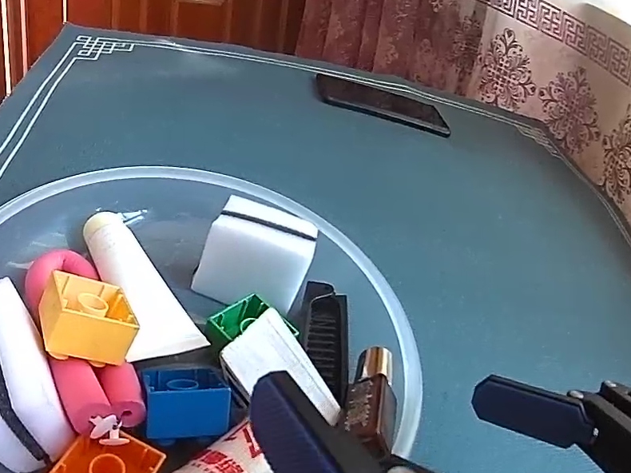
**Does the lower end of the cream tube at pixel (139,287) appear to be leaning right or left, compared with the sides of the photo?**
Right.

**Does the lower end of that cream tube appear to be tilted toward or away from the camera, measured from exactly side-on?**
Toward the camera.

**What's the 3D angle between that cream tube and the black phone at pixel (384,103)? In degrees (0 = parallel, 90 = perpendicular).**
51°.

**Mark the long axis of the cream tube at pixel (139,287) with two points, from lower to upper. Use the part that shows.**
(182,361) and (94,214)

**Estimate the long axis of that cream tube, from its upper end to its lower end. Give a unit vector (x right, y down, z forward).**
x=0.62, y=0.58, z=-0.52

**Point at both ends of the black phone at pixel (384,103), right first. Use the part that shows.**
(451,126) and (315,84)

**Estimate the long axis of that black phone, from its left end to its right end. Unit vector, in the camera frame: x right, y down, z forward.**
x=0.95, y=0.23, z=0.20

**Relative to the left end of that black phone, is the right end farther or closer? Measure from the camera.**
Farther.

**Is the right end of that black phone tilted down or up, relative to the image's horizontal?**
Down.

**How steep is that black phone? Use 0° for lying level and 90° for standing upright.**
1°.

